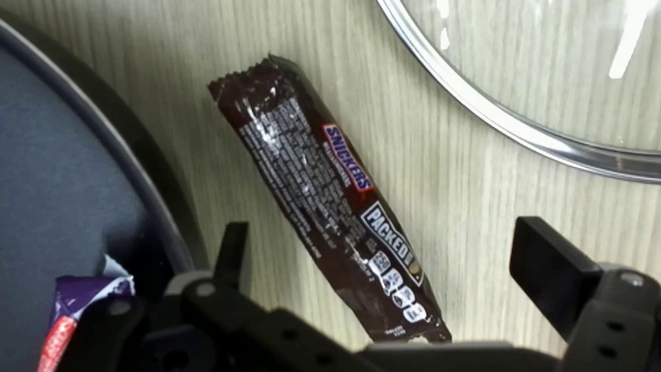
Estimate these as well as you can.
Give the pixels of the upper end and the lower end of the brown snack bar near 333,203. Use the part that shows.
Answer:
248,58 and 424,355
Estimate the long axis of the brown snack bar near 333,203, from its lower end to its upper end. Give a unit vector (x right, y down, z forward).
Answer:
(-0.49, -0.84, -0.24)
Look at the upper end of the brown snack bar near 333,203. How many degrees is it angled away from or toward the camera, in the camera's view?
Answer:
toward the camera by 18°
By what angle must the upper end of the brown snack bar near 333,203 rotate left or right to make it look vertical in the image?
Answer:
turn it right by 31°
